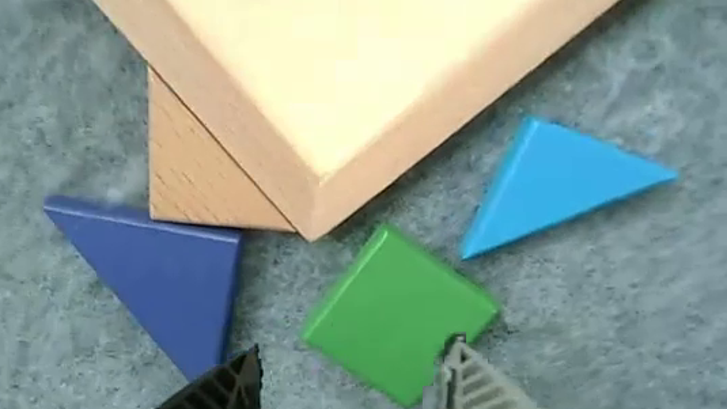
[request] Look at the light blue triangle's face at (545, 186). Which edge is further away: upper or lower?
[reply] lower
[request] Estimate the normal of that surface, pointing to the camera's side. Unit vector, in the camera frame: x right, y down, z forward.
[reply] (-0.03, 0.24, -0.97)
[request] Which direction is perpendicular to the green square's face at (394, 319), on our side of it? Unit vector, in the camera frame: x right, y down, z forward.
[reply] (-0.21, 0.32, -0.92)
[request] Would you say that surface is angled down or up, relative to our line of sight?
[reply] down
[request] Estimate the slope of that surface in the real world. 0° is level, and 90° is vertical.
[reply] 15°
